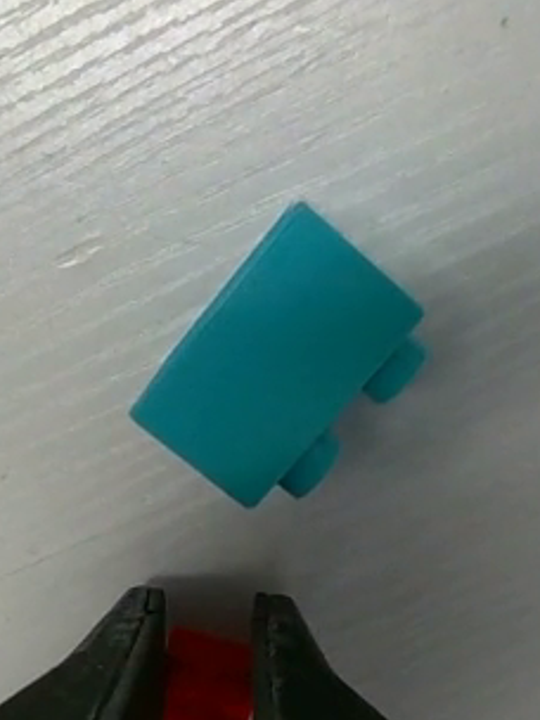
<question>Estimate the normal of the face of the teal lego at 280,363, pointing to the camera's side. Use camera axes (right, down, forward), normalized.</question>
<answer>(-0.02, 0.19, -0.98)</answer>
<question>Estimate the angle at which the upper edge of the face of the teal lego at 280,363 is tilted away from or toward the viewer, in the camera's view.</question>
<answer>toward by 11 degrees</answer>
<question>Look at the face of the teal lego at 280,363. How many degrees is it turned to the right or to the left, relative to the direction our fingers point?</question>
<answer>left by 2 degrees</answer>
